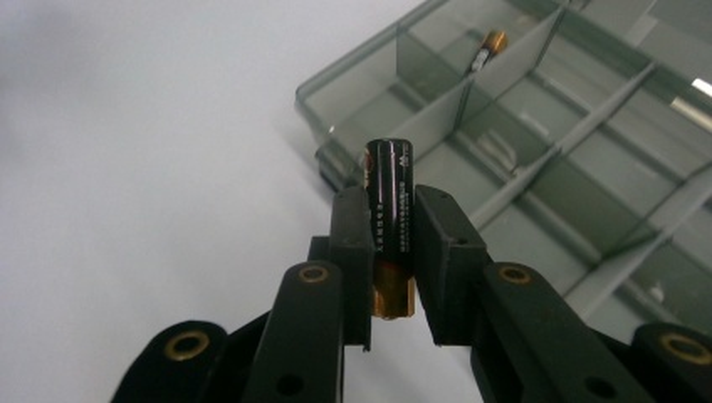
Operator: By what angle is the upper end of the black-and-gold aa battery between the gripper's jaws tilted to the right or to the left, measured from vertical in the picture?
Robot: left by 2 deg
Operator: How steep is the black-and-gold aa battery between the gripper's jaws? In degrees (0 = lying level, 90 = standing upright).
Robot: 17 deg
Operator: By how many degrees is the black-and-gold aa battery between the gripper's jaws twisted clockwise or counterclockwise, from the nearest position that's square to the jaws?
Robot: CCW by 2 deg
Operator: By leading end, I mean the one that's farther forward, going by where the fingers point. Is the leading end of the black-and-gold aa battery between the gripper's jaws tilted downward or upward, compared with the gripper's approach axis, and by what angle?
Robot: up by 66 deg
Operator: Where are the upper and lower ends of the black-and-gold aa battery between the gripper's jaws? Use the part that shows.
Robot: (387, 139) and (395, 318)
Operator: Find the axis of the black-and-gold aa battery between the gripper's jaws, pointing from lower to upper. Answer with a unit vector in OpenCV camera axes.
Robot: x=-0.03, y=-0.99, z=0.10
